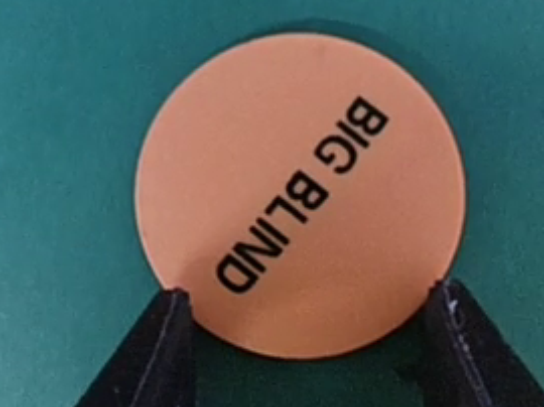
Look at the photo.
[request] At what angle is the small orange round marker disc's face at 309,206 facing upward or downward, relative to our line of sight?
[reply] Down by 5 degrees
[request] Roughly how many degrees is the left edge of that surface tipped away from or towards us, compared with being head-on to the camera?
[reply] 0 degrees
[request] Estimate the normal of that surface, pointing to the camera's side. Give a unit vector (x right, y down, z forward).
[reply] (-0.06, 0.09, -0.99)
